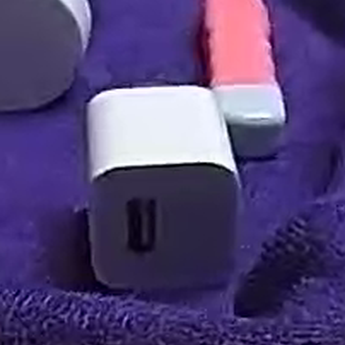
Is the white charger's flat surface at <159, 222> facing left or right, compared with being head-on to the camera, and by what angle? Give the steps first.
Normal (right, down, forward): (0.02, 0.50, -0.87)
Result: 1 deg right

